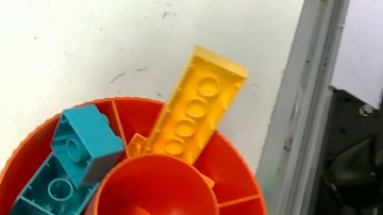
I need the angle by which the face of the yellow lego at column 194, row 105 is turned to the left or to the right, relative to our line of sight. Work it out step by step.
Normal (right, down, forward): (-0.09, 0.56, -0.82)
Result: To the left by 6°
